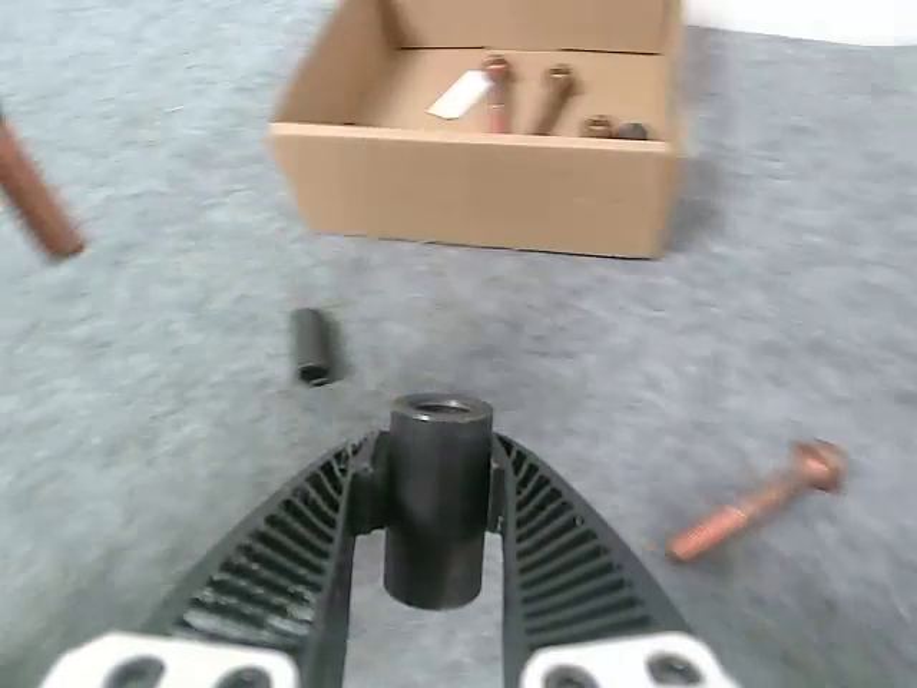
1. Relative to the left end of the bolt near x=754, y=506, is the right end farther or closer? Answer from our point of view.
farther
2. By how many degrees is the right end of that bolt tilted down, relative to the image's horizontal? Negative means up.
-31
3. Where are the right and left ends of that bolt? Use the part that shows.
x=843, y=452 and x=670, y=557
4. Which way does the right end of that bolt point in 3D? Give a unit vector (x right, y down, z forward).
x=0.88, y=-0.46, z=0.13
